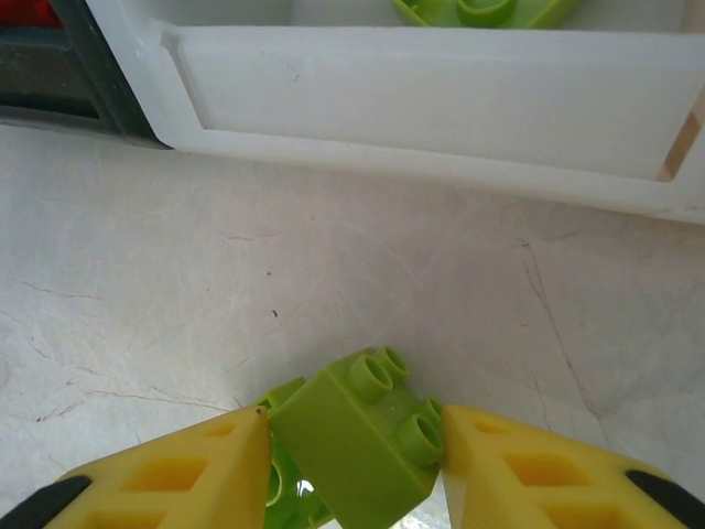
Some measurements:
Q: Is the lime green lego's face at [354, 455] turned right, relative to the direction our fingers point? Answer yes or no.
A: No.
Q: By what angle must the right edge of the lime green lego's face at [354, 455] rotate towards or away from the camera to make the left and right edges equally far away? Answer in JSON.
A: {"turn": "away", "degrees": 21}
